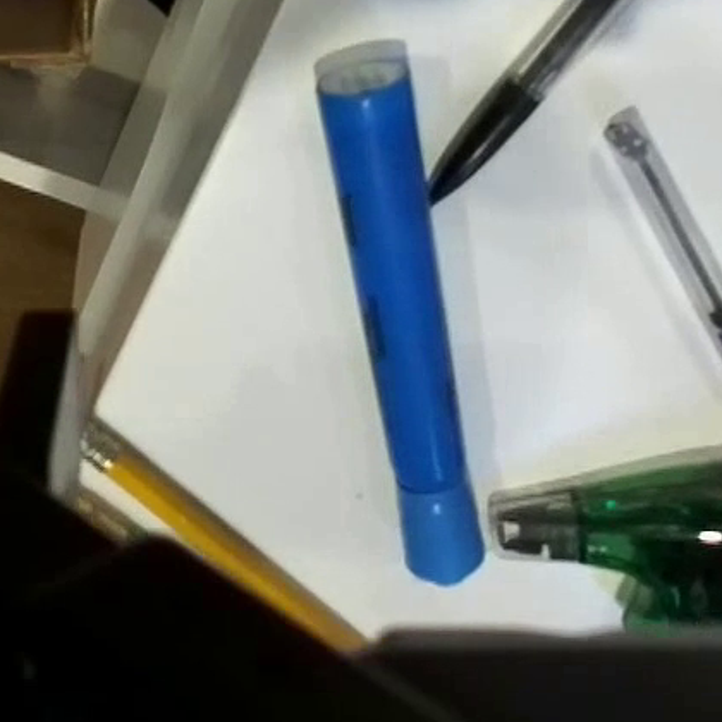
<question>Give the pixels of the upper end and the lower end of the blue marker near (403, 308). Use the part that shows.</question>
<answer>(361, 44) and (446, 584)</answer>
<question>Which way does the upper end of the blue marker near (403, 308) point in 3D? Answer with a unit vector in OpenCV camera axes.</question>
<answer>[-0.14, -0.85, -0.50]</answer>
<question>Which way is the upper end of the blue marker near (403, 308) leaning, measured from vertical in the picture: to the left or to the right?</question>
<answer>Left</answer>
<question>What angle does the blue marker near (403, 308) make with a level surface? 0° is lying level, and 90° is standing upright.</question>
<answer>0 deg</answer>
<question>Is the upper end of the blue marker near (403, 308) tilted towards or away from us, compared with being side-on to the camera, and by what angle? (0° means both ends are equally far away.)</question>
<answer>29 deg towards</answer>
